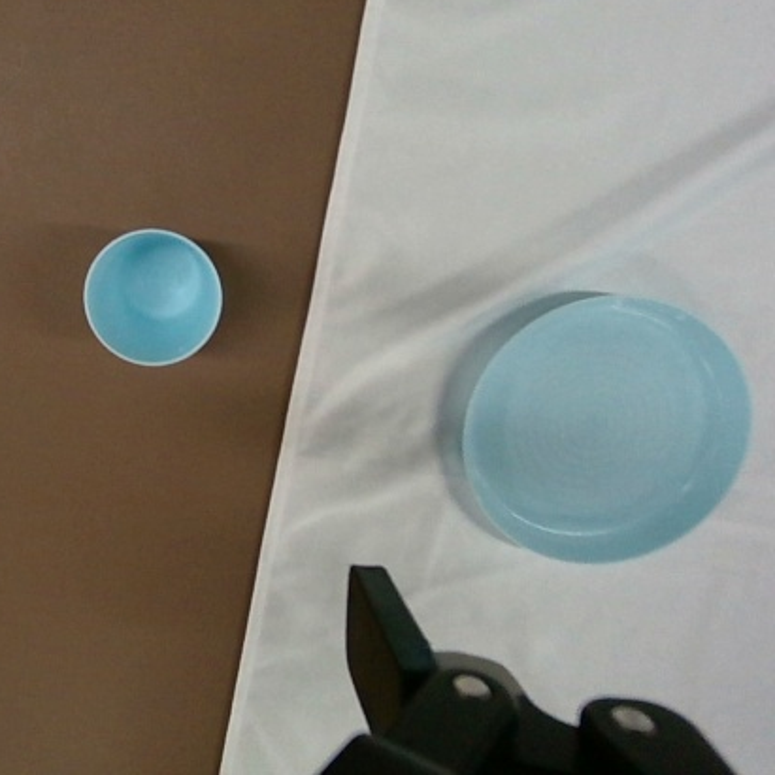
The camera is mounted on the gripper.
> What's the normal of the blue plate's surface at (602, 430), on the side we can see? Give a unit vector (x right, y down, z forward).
[0.22, 0.26, -0.94]
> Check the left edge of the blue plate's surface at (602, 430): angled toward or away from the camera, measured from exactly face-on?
Toward.
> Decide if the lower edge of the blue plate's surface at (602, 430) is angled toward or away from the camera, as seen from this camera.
Away.
